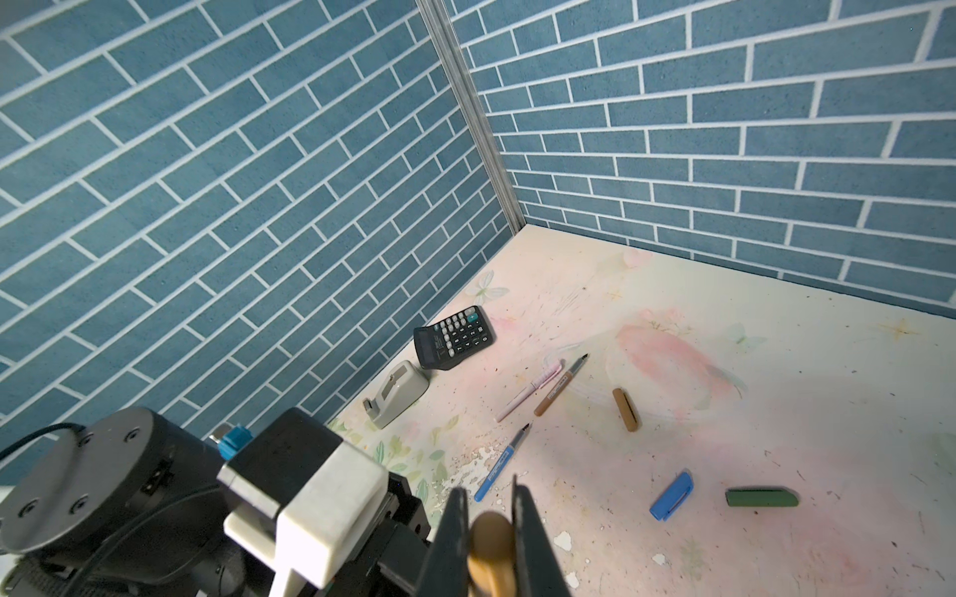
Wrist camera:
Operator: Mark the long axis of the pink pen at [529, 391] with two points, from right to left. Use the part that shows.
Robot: [563, 362] and [494, 419]
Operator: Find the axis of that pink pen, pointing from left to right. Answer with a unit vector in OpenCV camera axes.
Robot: (0.80, -0.58, 0.13)
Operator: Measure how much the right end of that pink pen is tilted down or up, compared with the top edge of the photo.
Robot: up by 40 deg
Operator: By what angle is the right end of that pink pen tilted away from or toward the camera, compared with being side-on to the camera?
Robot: away from the camera by 6 deg
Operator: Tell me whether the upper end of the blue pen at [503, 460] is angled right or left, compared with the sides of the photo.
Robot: right
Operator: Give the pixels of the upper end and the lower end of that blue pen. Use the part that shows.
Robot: [529, 422] and [475, 501]
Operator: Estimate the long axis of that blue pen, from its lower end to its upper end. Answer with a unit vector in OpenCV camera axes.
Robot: (0.64, -0.68, 0.36)
